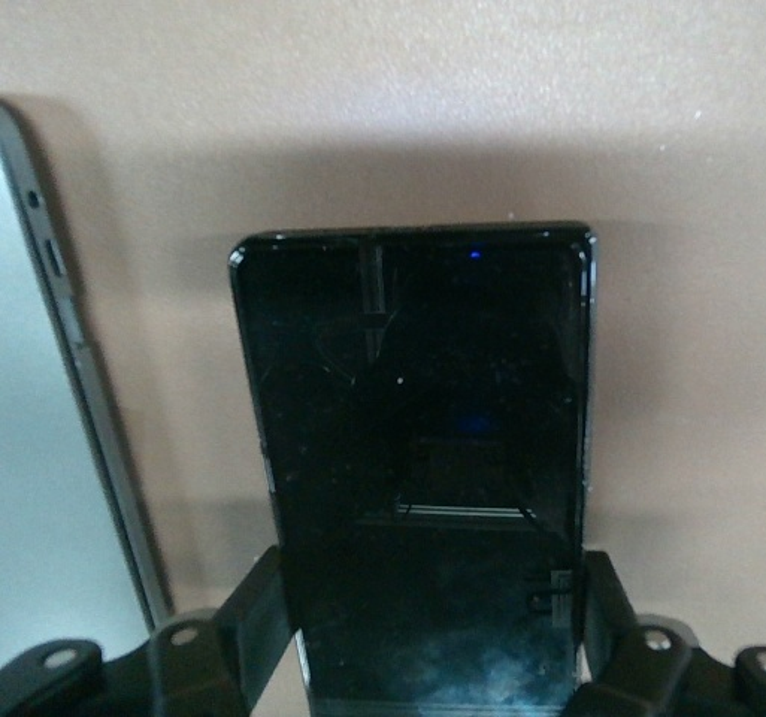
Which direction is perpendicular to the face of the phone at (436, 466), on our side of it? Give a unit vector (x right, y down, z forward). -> x=-0.20, y=0.32, z=-0.93
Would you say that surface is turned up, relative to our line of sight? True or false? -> false
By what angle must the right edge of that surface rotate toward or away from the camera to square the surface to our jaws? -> turn it away from the camera by 3 degrees
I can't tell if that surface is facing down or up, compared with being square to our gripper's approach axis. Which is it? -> down
